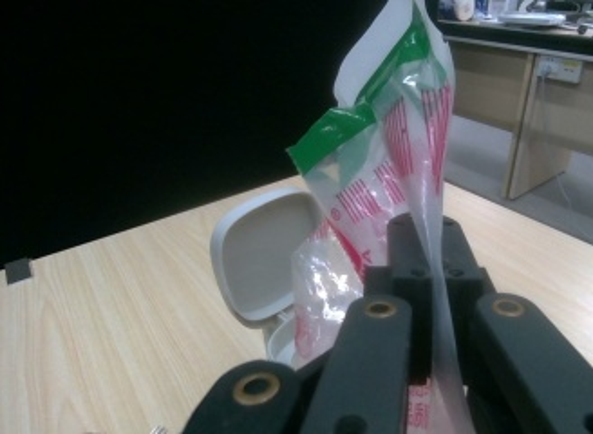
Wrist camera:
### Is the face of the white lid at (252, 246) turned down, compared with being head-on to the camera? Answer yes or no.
Yes.

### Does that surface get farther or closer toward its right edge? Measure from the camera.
Farther.

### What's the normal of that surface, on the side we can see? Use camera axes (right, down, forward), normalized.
x=0.64, y=0.35, z=-0.68

